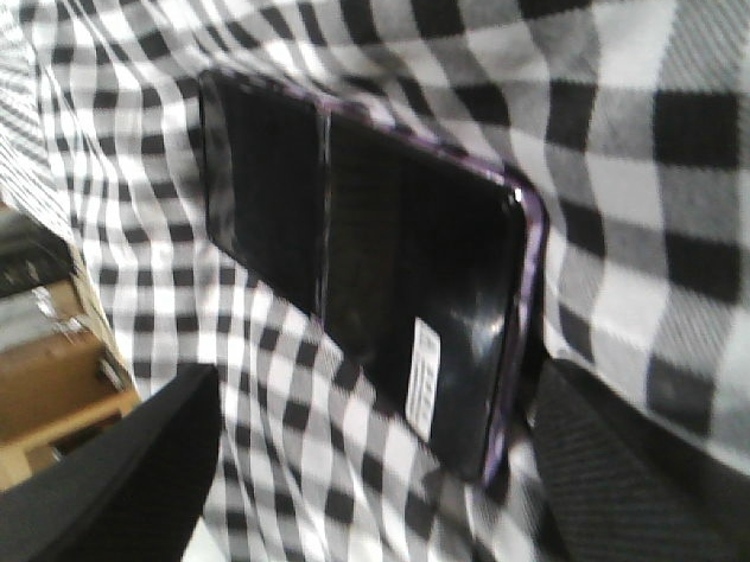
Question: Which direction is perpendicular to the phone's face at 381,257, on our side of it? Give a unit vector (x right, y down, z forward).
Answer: [-0.80, 0.26, -0.54]

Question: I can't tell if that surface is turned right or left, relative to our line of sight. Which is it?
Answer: left

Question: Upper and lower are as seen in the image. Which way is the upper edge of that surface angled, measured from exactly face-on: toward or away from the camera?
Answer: toward

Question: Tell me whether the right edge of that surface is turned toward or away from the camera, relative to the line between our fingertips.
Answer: toward

